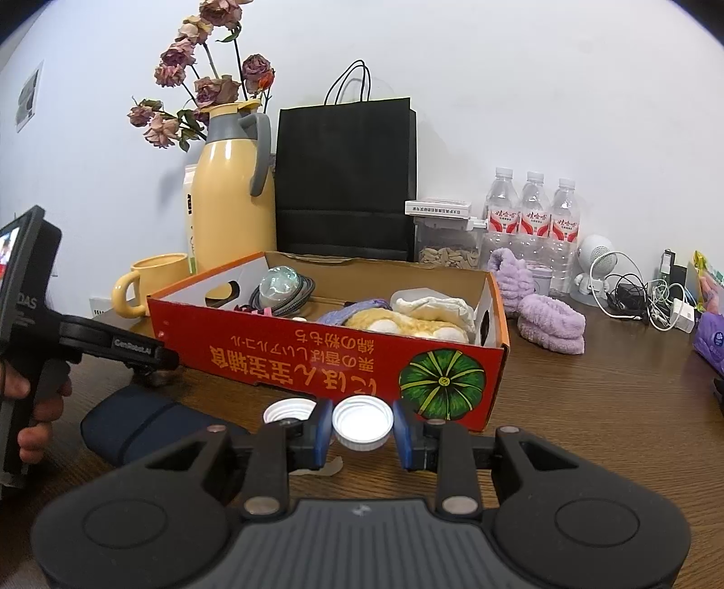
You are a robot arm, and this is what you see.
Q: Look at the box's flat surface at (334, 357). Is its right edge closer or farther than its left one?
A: Closer.
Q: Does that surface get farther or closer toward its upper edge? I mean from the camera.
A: Closer.
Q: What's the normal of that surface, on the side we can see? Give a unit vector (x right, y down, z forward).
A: [-0.30, 0.32, -0.90]
